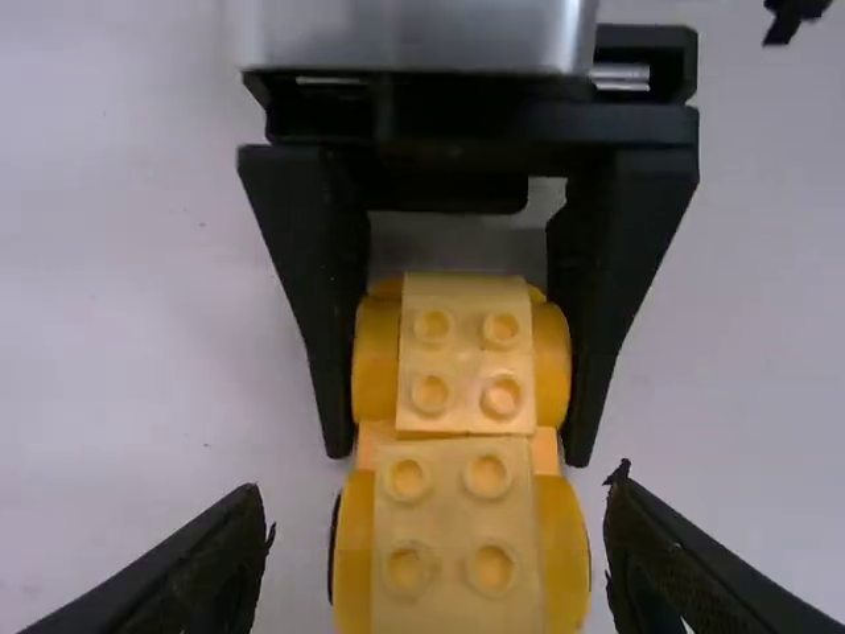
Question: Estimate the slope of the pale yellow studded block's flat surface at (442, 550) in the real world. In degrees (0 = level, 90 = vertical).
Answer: 3 degrees

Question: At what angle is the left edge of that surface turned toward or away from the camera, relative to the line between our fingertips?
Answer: toward by 1 degree

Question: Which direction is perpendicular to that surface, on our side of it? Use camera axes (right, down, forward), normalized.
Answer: x=-0.01, y=-0.37, z=-0.93

